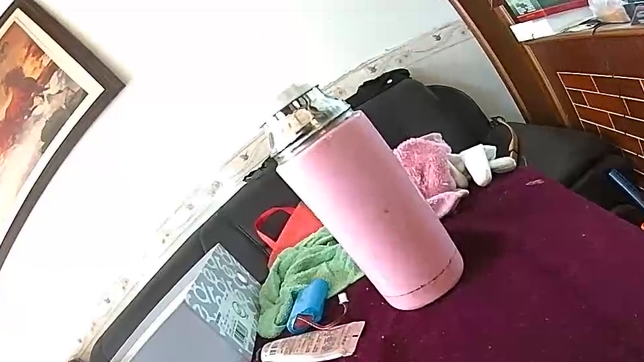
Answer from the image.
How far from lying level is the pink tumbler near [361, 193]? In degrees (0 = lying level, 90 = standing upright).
88 degrees.
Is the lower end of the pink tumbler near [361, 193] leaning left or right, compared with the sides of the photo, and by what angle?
38 degrees right.
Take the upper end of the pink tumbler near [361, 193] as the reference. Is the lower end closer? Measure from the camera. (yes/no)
No.
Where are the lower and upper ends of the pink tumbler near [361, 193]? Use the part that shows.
[437, 298] and [280, 95]
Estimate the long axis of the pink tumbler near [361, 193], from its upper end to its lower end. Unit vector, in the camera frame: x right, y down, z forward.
(0.61, 0.79, 0.11)
